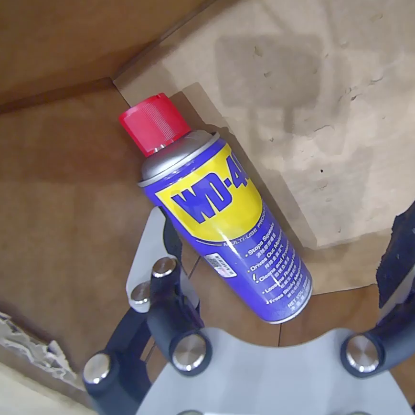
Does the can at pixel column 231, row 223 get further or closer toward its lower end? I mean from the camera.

further

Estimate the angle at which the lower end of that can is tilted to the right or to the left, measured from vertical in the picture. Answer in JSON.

{"direction": "right", "degrees": 37}

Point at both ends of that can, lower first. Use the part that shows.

column 299, row 312 and column 161, row 129

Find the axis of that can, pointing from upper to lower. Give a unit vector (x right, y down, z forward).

(0.57, 0.77, 0.30)

